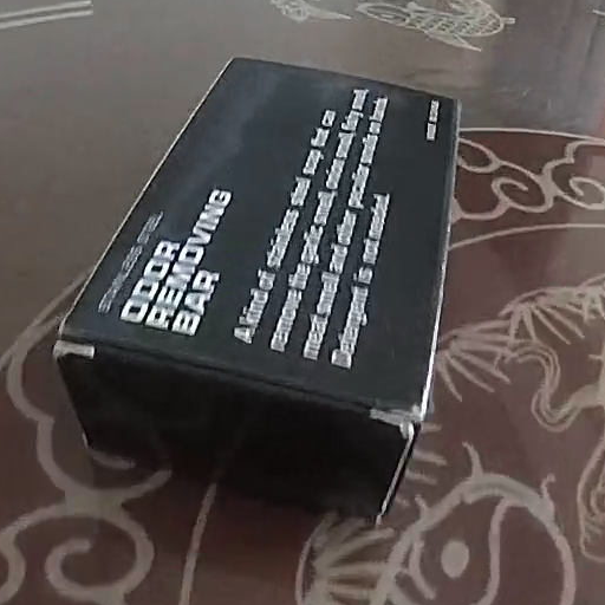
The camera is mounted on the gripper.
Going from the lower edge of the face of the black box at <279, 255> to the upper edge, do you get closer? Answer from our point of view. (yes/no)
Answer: No
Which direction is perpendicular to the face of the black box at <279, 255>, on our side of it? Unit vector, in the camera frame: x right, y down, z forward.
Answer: (0.07, -0.71, -0.70)
